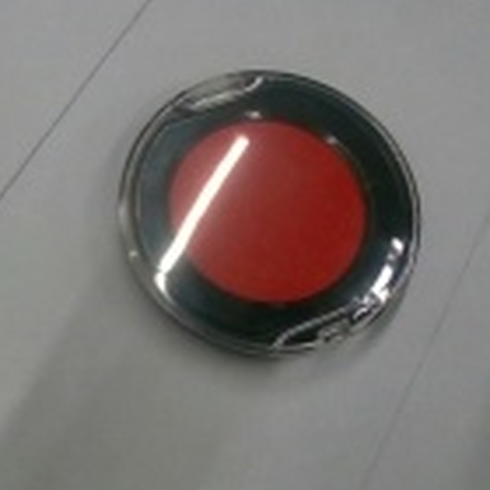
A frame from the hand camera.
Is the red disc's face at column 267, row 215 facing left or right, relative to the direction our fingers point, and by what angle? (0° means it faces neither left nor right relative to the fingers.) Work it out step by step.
Normal (right, down, forward): x=0.16, y=-0.34, z=-0.92
Fingers: x=-0.06, y=-0.30, z=0.95
Result: 8 deg right
